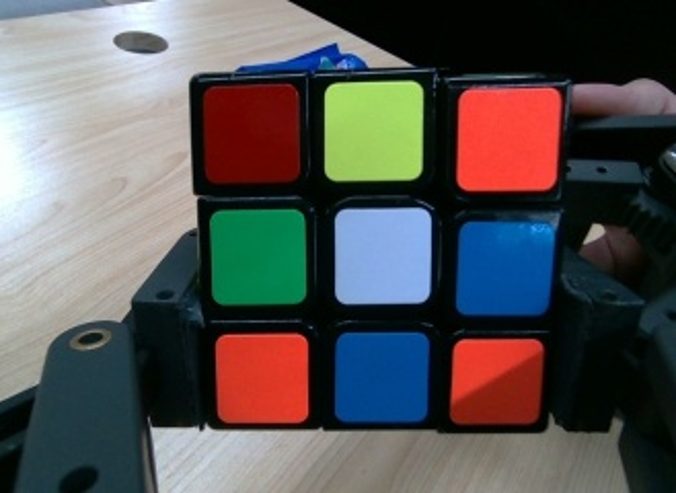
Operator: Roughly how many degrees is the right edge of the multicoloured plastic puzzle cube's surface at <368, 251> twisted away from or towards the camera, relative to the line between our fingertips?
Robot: towards the camera by 2 deg
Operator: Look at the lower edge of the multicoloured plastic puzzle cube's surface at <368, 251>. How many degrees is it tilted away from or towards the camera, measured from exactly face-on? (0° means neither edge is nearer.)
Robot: away from the camera by 9 deg
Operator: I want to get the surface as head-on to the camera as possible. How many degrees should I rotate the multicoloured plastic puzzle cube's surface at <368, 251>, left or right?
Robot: turn it left by 4 deg
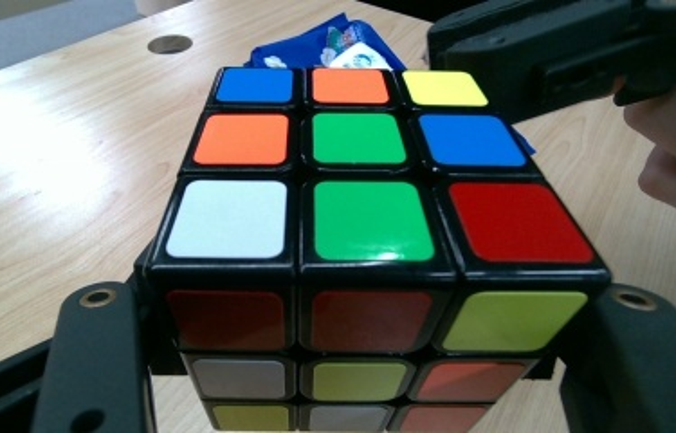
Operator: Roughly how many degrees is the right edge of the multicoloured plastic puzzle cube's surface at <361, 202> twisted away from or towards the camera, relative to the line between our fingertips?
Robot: 0 deg
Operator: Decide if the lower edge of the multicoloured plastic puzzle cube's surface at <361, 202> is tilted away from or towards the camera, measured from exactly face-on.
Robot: towards the camera
